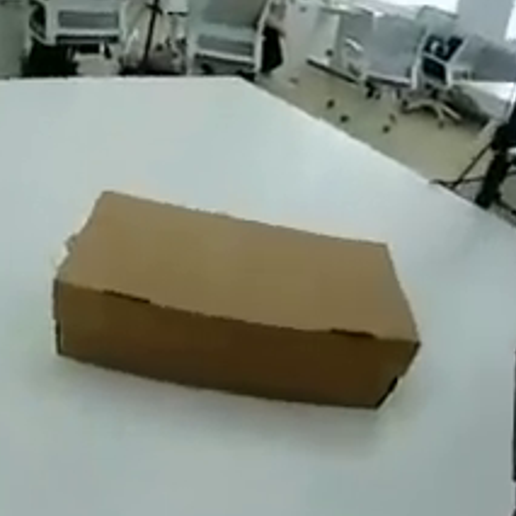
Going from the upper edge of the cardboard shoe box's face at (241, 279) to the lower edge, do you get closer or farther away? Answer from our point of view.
closer
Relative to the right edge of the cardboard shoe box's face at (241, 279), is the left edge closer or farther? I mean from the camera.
closer
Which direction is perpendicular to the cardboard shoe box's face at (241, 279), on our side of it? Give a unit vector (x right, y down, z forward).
[0.21, -0.81, -0.55]
